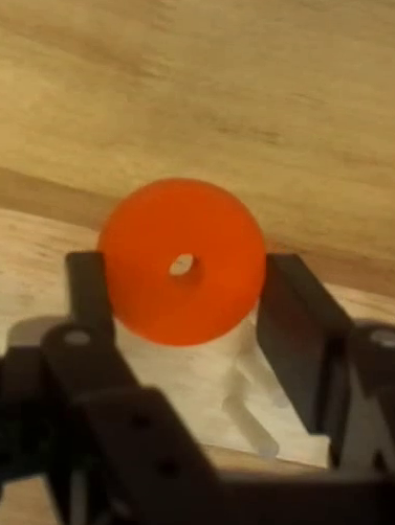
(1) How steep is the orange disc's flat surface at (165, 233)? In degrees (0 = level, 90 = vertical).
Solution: 13 degrees.
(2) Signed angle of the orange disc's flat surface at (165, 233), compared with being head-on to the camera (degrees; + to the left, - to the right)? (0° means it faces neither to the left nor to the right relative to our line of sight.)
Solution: -7
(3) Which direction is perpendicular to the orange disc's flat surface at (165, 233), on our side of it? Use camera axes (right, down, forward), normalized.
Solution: x=0.17, y=0.03, z=-0.99
